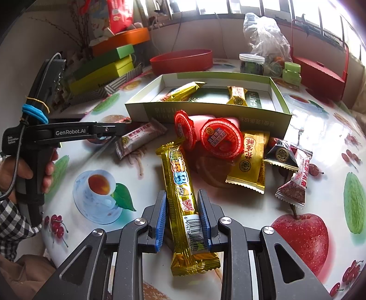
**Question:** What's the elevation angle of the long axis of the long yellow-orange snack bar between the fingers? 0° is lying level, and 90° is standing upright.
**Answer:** 3°

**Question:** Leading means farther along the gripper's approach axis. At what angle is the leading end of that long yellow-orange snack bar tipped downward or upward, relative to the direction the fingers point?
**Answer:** 36° up

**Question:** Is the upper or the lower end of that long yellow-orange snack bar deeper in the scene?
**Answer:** Upper

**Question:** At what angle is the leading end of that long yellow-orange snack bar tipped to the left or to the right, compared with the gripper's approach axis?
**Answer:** 11° left

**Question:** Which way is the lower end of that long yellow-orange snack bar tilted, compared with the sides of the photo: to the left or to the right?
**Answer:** Right

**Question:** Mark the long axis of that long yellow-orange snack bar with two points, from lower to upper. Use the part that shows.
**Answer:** (192,274) and (171,140)

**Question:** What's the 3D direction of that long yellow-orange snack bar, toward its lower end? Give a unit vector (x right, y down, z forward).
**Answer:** x=0.16, y=0.74, z=-0.66

